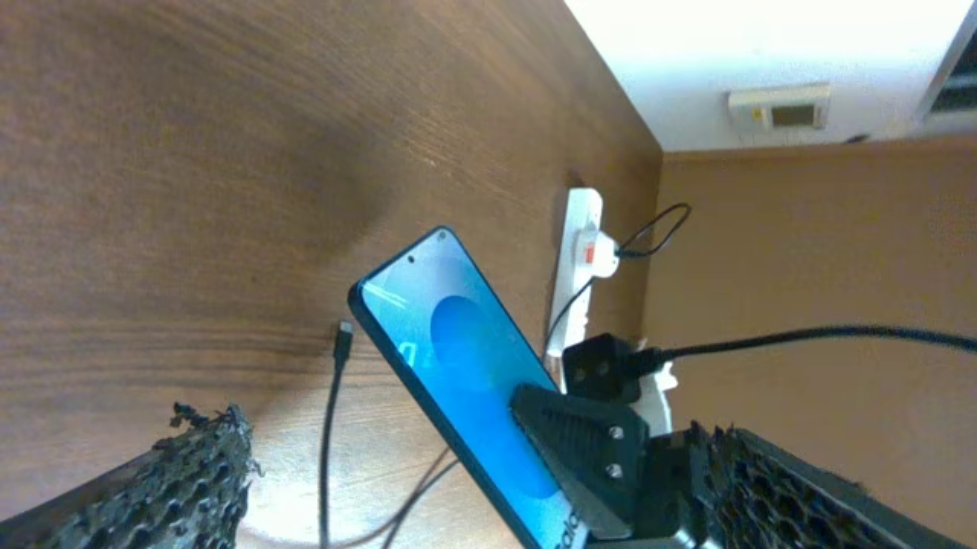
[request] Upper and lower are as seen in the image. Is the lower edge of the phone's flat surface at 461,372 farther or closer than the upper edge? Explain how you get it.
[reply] Normal (right, down, forward): [0.73, -0.32, -0.61]
Result: Closer
